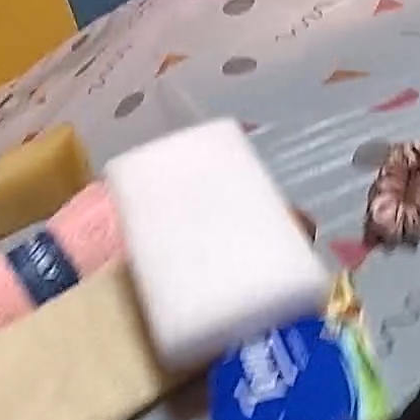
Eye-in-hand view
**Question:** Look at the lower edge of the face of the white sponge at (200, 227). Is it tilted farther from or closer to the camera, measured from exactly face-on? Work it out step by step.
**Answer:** Normal (right, down, forward): x=-0.19, y=-0.68, z=-0.71
Result: Closer

